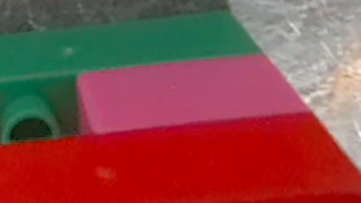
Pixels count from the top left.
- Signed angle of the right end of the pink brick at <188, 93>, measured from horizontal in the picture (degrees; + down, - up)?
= -6
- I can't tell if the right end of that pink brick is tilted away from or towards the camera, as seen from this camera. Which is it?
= Away from the camera
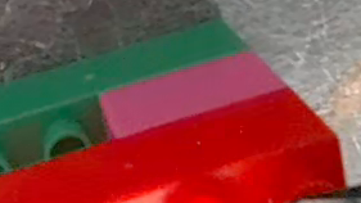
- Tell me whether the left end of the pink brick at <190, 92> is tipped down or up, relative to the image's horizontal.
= Down
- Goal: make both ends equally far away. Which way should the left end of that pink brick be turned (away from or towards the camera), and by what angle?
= Turn it 8 degrees away from the camera
